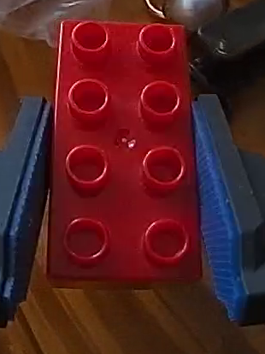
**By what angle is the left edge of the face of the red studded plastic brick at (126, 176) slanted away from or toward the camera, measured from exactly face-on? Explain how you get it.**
Normal (right, down, forward): x=0.09, y=-0.30, z=-0.95
Result: toward by 5 deg

